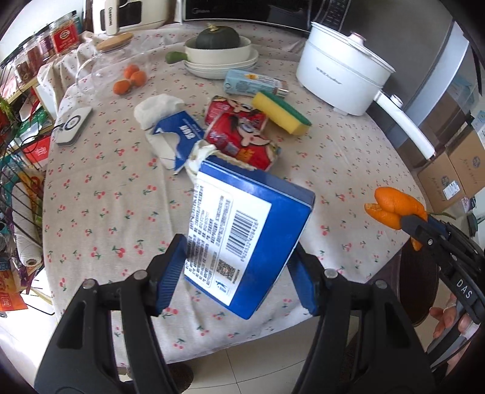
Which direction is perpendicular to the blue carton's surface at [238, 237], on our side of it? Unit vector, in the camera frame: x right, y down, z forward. (-0.42, 0.28, -0.87)
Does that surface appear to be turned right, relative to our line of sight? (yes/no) No
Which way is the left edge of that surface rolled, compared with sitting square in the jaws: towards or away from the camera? Away from the camera
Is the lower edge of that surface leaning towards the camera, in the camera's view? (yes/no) No
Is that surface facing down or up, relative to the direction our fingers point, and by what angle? Down by 1°
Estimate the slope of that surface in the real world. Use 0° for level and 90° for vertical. 54°
